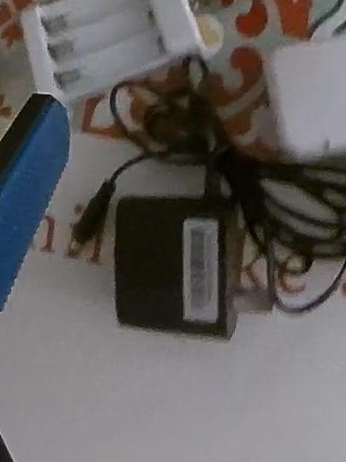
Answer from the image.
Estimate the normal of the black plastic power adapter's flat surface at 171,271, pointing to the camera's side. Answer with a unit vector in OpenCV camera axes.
[-0.29, 0.12, -0.95]
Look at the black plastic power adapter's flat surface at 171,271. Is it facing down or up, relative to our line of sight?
down
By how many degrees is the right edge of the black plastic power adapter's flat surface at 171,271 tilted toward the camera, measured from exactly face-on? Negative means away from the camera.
17
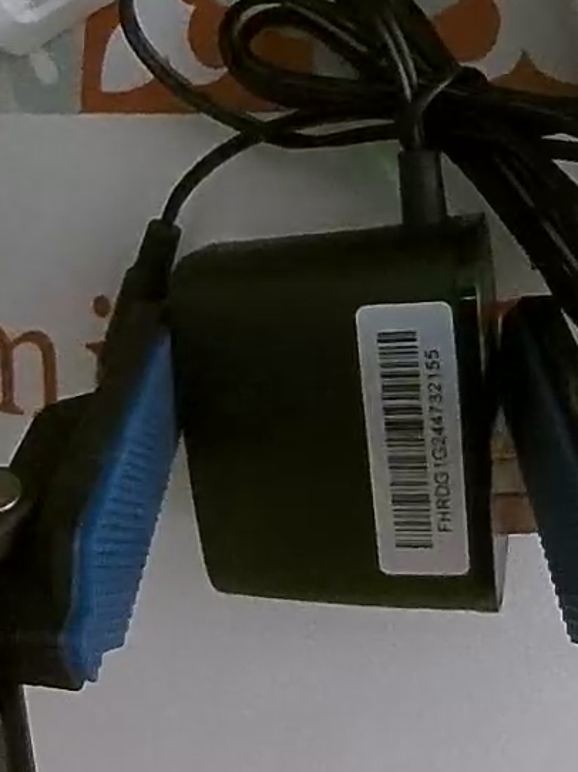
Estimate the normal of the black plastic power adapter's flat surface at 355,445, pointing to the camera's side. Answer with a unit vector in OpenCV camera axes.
[-0.28, 0.32, -0.90]
